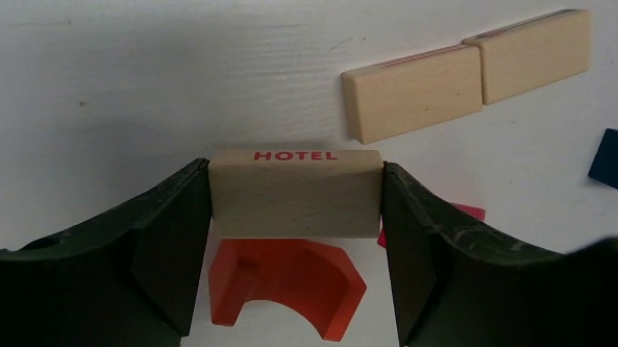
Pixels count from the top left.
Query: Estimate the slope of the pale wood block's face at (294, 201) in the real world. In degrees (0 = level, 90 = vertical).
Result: 18 degrees.
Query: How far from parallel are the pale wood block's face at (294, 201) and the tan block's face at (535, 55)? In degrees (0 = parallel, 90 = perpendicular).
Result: 18 degrees.
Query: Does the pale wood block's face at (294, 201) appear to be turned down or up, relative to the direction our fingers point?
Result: Up.
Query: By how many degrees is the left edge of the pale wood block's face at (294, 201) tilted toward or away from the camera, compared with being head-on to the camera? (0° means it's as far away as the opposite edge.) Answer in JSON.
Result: {"direction": "away", "degrees": 4}
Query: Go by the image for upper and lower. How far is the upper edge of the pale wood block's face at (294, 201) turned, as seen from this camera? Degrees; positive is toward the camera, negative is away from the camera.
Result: 30
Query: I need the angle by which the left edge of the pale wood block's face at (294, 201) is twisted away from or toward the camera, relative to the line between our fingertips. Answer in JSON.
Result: {"direction": "away", "degrees": 1}
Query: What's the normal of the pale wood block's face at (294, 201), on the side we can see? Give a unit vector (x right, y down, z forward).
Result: (-0.03, 0.45, -0.89)
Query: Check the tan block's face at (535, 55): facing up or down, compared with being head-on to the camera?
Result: Down.
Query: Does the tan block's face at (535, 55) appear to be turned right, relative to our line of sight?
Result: Yes.
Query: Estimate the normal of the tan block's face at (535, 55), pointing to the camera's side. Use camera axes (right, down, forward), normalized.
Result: (0.27, 0.39, -0.88)
